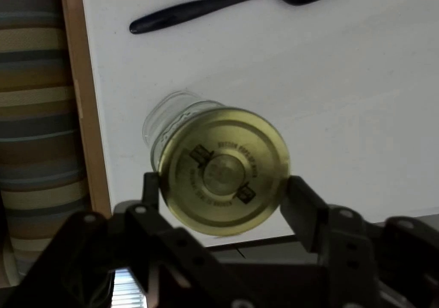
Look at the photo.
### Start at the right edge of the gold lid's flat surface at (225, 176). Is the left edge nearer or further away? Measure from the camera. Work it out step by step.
Normal (right, down, forward): (0.14, 0.14, -0.98)
Result: nearer

